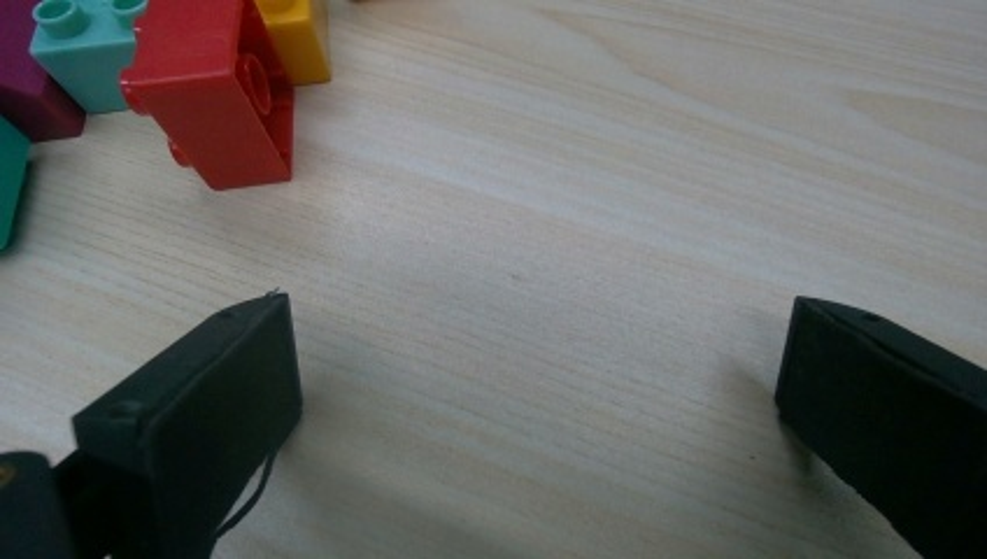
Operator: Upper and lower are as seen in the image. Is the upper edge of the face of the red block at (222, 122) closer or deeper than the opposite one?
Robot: closer
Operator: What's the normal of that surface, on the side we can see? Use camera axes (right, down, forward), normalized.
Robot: (0.22, 0.87, -0.45)
